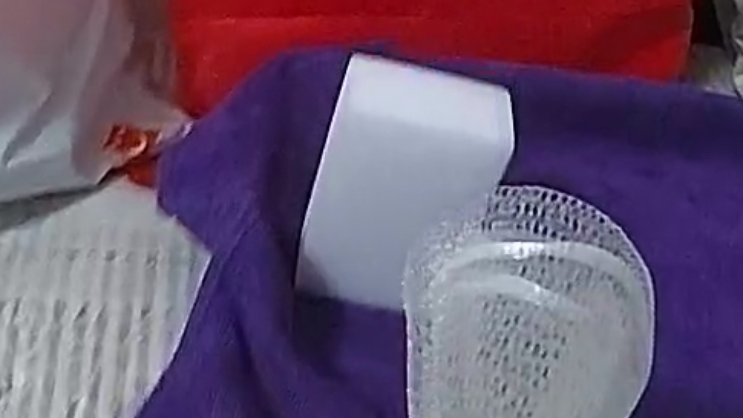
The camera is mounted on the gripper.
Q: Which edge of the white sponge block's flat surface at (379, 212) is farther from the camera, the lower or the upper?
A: Lower.
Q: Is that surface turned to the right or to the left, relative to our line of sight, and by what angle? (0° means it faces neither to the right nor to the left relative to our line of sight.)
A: Left by 6°.
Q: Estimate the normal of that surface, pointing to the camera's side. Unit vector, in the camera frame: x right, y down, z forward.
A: [-0.09, 0.66, -0.74]
